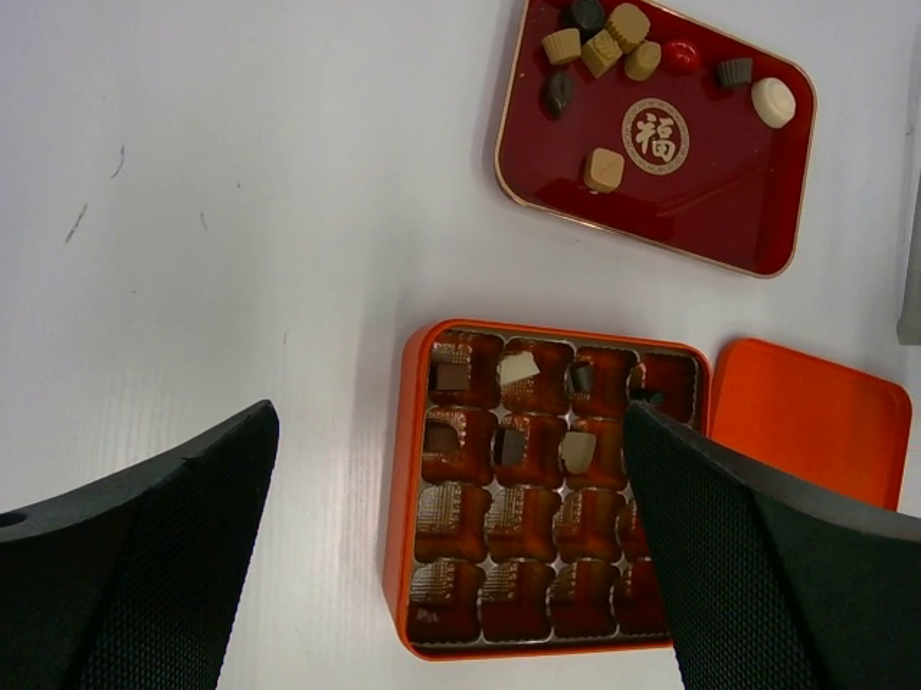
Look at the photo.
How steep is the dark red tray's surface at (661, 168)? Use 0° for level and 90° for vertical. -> 1°
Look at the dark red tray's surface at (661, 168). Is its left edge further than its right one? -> no
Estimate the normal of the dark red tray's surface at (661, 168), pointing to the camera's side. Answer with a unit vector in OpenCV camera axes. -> [0.26, -0.06, -0.96]
